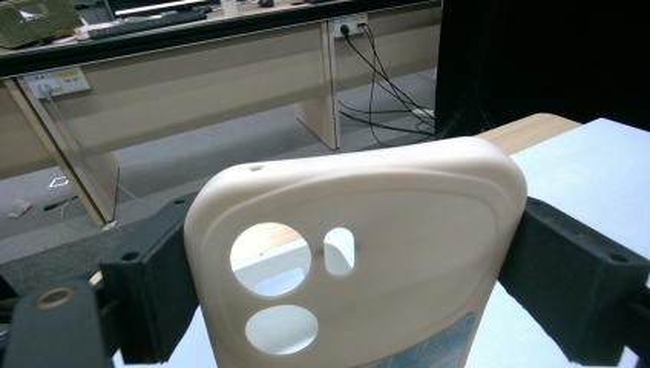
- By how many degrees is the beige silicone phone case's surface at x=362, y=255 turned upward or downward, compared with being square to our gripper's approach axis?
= down by 6 degrees
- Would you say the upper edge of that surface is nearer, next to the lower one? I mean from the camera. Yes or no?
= yes
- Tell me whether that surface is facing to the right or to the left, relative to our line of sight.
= right
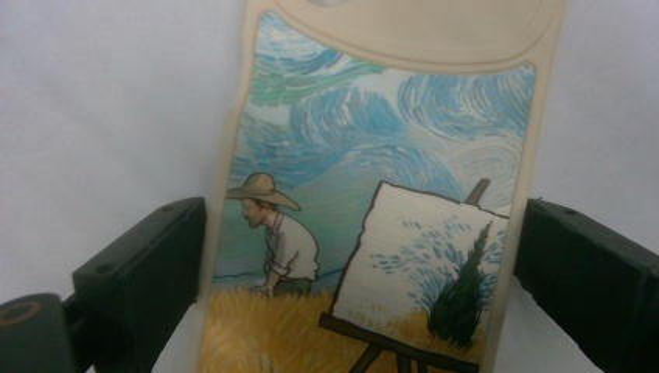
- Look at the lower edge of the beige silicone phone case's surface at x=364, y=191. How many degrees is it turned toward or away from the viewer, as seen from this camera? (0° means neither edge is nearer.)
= 0 degrees
